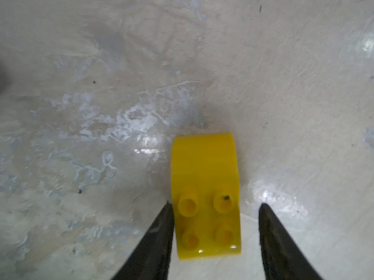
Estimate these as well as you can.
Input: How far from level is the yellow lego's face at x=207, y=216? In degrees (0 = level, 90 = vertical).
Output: 11°
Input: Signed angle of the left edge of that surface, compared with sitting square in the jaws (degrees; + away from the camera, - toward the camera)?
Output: -1
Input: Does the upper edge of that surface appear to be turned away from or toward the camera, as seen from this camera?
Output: Toward
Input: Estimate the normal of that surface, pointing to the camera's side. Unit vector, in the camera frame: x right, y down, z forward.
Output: (-0.11, 0.13, -0.99)
